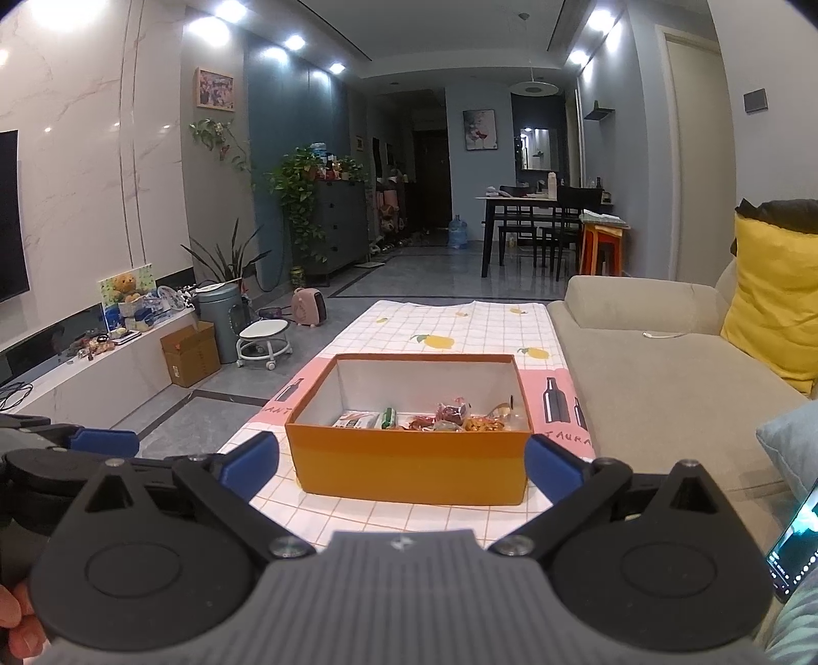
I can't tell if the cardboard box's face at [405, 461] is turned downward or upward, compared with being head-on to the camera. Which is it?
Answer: down
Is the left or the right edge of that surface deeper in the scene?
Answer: left
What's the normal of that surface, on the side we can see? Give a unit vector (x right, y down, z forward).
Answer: x=-0.14, y=0.34, z=-0.93
